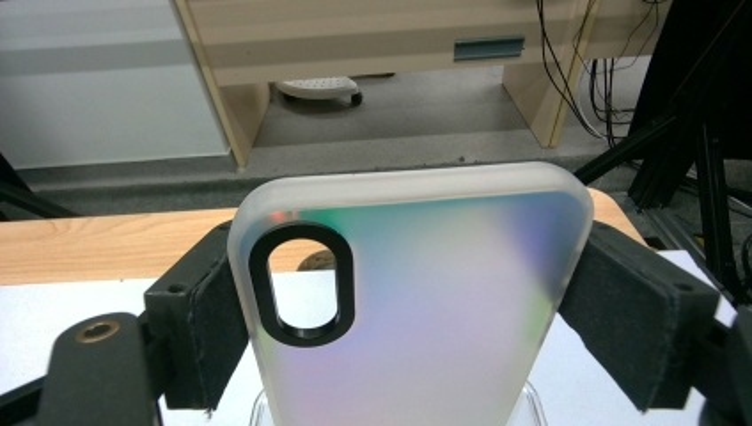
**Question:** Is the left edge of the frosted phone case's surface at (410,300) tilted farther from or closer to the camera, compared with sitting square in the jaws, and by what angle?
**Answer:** 6° closer

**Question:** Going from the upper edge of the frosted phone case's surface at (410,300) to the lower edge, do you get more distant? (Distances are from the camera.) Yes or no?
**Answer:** yes

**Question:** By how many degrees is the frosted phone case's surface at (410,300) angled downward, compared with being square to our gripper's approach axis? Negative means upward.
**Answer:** 13

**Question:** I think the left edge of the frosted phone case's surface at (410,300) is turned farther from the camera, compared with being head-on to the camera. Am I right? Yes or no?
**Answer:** no

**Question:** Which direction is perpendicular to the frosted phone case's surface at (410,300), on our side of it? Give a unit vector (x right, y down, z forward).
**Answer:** (0.12, 0.51, -0.85)

